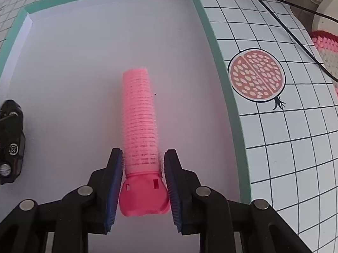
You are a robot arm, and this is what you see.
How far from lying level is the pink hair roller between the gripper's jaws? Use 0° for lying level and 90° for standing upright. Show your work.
Ends: lower [146, 215]; upper [134, 69]
Axis, upper to lower (right, down, forward): x=0.15, y=0.85, z=-0.51
Up: x=0.02, y=-0.32, z=-0.95
Result: 12 degrees

